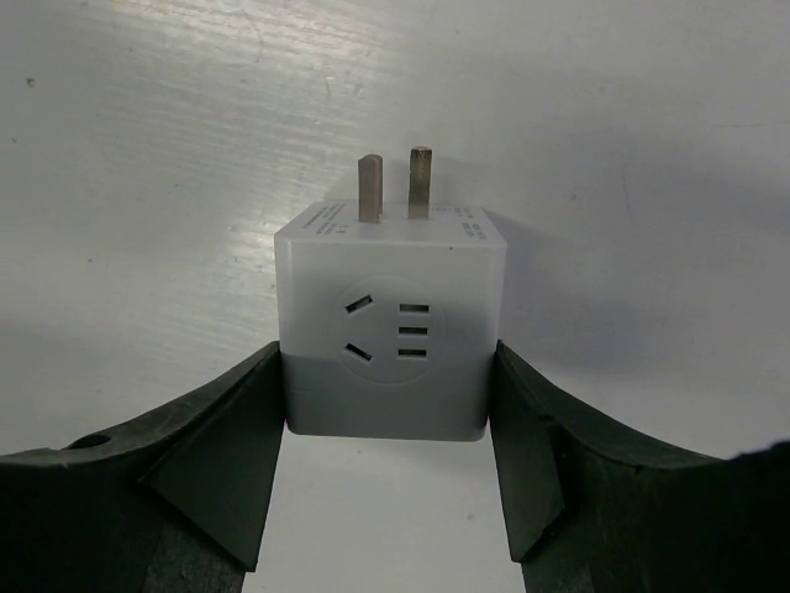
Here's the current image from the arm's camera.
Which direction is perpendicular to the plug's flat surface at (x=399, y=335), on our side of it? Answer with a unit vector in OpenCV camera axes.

[-0.02, 0.32, -0.95]

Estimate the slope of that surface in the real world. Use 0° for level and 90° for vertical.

4 degrees

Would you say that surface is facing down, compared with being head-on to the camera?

yes

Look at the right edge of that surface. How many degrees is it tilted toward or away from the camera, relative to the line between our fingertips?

0 degrees

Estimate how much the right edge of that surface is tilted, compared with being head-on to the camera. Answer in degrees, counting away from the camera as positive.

-1

